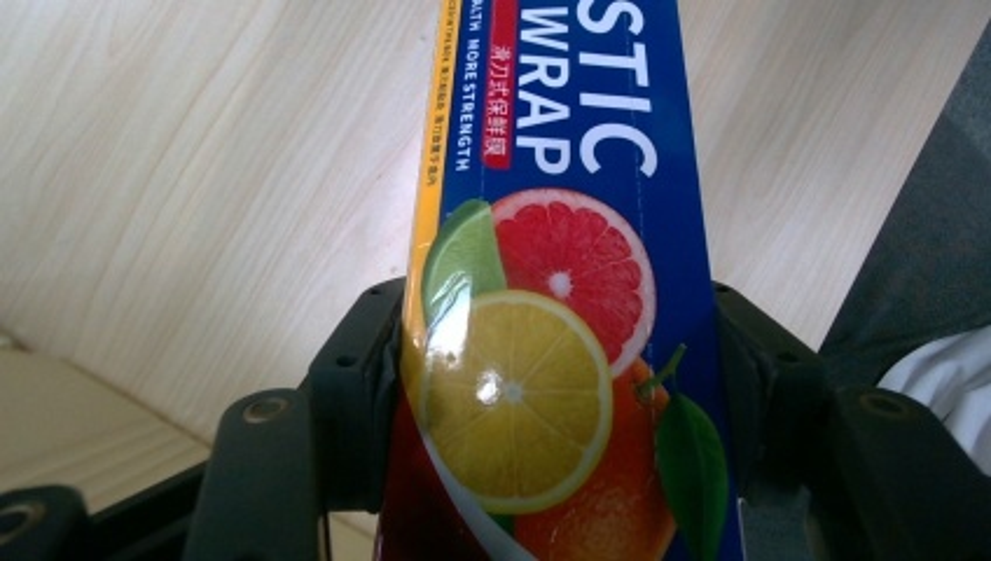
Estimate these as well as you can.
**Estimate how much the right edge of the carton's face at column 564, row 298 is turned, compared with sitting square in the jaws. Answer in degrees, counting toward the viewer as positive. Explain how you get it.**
Normal (right, down, forward): x=0.05, y=-0.33, z=-0.94
Line between the fingertips: x=1.00, y=0.00, z=0.00
Result: -3

